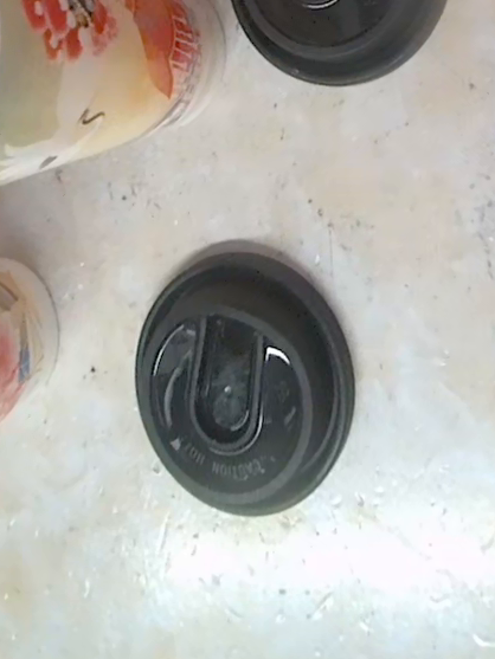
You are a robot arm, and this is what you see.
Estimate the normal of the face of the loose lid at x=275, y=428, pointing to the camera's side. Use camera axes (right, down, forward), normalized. (-0.40, 0.28, -0.87)
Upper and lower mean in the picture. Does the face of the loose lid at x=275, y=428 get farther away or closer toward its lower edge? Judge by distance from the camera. Farther away.
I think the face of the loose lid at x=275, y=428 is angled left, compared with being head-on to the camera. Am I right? Yes.
